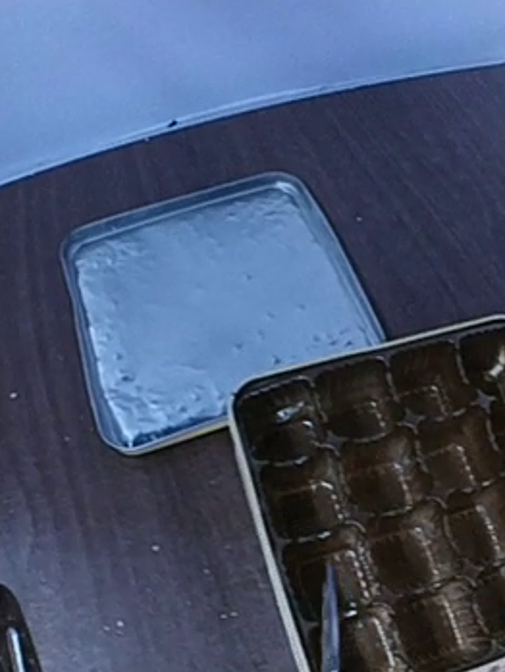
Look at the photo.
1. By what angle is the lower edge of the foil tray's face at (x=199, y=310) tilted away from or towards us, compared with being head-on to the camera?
35° towards us.
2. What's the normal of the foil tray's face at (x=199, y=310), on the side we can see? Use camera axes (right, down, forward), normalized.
[-0.05, -0.53, -0.84]
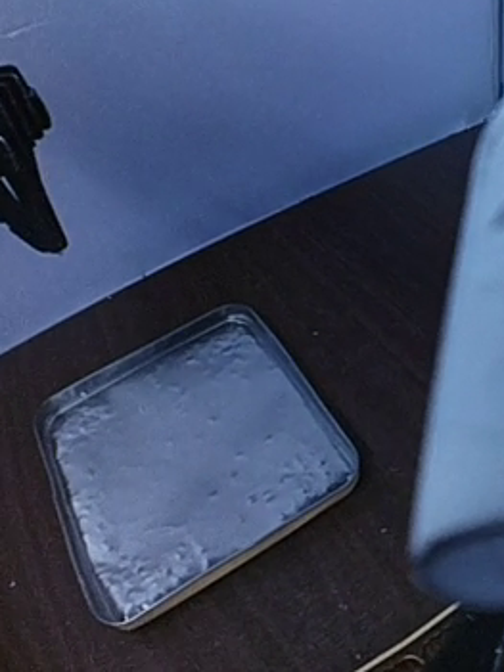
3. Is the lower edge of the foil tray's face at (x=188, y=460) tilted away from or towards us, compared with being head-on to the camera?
Towards us.
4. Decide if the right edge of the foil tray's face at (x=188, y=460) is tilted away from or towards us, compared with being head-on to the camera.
Towards us.
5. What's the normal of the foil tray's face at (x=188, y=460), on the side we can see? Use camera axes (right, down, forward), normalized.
[-0.28, -0.68, -0.67]
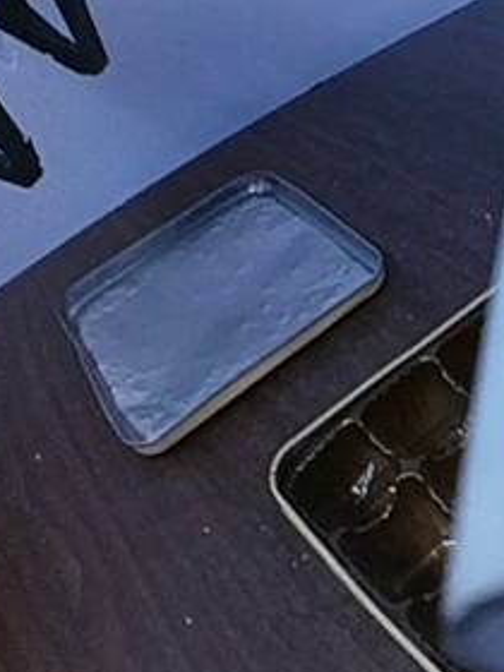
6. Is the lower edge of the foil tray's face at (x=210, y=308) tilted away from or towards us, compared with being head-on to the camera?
Towards us.
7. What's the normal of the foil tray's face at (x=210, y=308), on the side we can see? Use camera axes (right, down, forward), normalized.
[-0.40, -0.69, -0.60]
